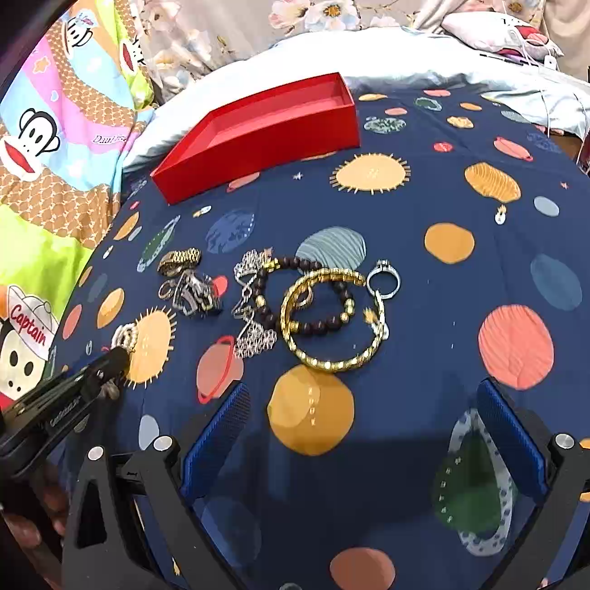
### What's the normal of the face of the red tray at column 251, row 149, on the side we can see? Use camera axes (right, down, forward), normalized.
x=0.00, y=0.82, z=-0.58

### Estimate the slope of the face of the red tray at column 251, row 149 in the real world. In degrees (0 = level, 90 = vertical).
90 degrees

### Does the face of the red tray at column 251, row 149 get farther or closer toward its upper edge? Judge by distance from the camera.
Closer

